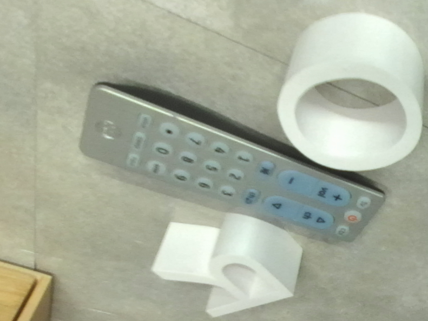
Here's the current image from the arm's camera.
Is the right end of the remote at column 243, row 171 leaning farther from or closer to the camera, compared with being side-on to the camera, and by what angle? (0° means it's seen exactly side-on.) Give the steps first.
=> Ends: right column 375, row 222; left column 84, row 110
Axis, left to right (right, down, forward): x=0.94, y=0.35, z=0.07
Result: 7° farther from the camera
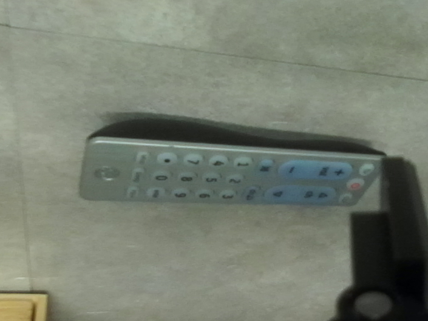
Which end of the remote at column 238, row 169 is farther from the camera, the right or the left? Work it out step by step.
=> Ends: left column 82, row 156; right column 382, row 180
Axis, right to left (right, down, forward): x=-0.96, y=-0.08, z=-0.26
Result: The right end
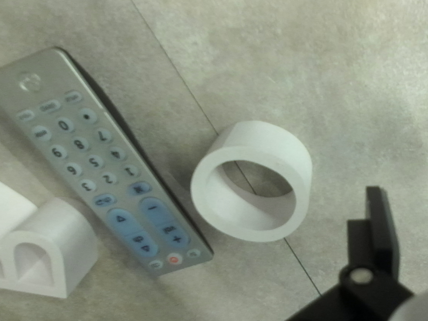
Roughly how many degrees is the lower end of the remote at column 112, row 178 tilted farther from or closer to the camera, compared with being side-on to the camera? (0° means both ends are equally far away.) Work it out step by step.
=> Ends: lower column 189, row 275; upper column 17, row 60
Axis, upper to lower (right, down, forward): x=0.46, y=0.82, z=0.34
Result: 17° farther from the camera
